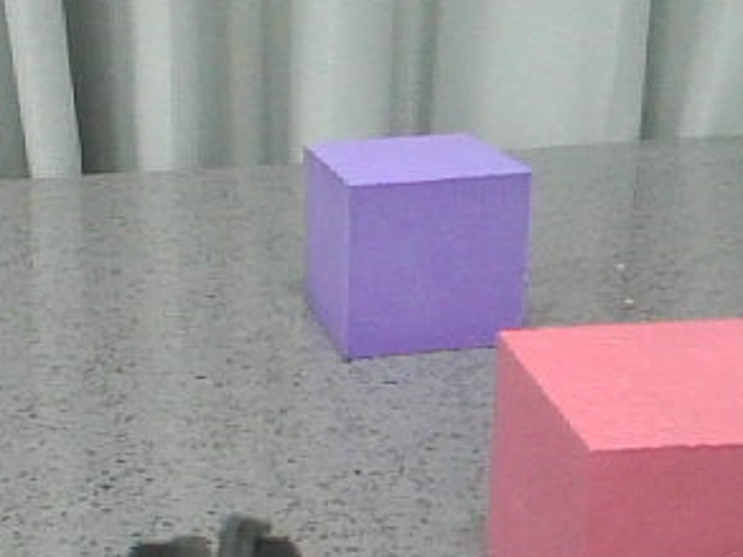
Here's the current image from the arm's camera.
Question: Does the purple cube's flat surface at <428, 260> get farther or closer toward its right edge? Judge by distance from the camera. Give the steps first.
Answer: Normal (right, down, forward): x=0.28, y=0.32, z=-0.90
Result: Farther

